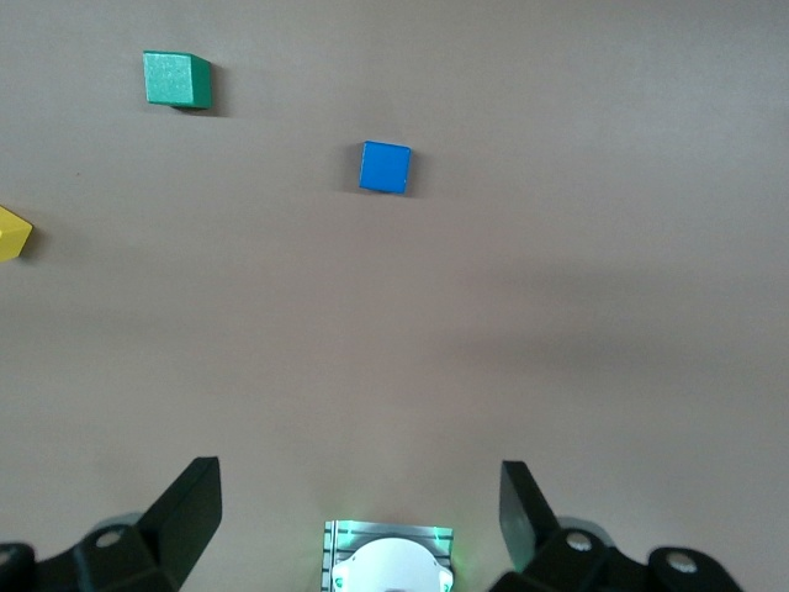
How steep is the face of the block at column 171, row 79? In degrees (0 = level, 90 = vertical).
1 degree
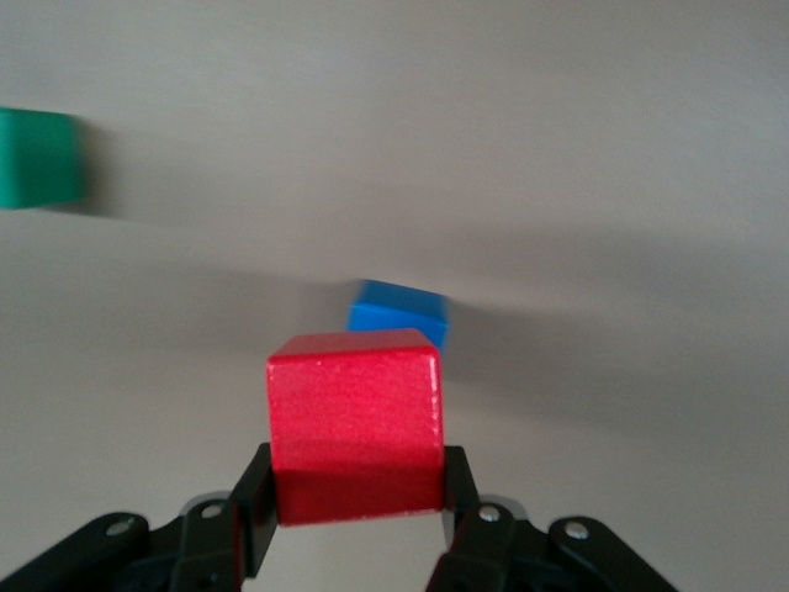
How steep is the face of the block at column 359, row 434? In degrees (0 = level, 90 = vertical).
18 degrees
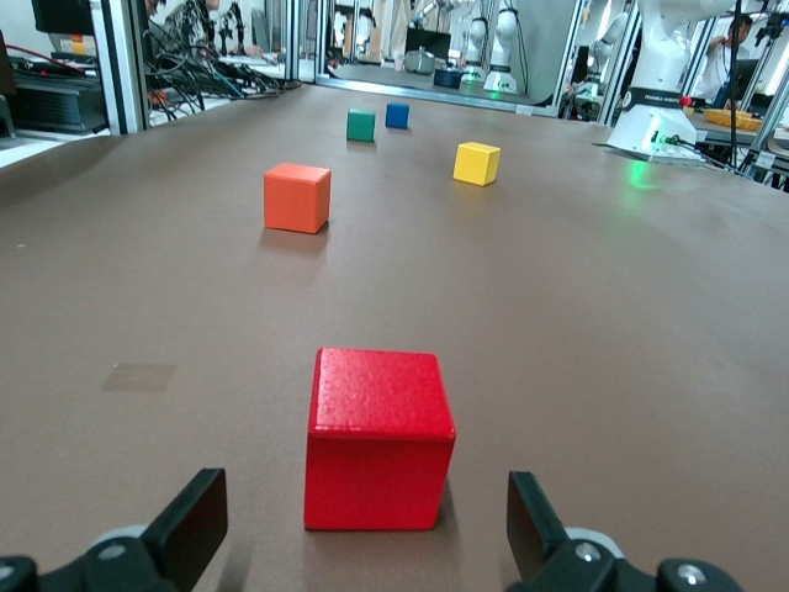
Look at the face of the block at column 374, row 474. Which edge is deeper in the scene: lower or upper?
The lower edge
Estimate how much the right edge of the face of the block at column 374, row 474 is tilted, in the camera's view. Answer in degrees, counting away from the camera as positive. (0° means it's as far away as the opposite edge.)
4
